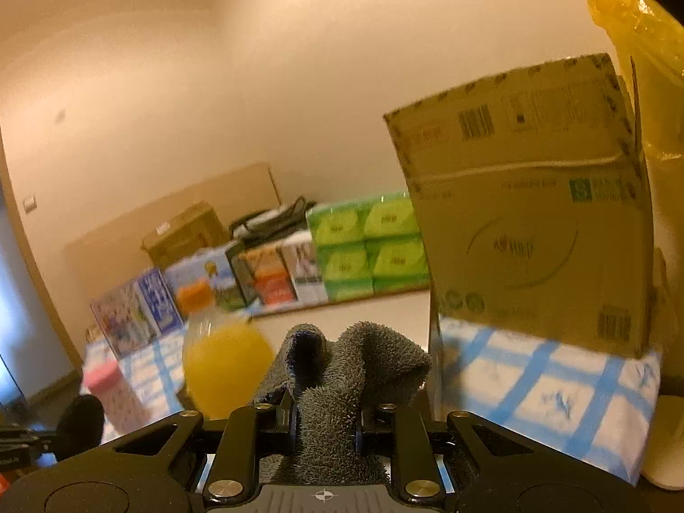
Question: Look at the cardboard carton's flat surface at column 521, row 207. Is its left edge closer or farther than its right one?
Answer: Farther.

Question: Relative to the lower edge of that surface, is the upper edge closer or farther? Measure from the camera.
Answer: Closer.

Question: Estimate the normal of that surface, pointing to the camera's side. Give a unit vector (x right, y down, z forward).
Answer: [-0.77, 0.40, -0.51]

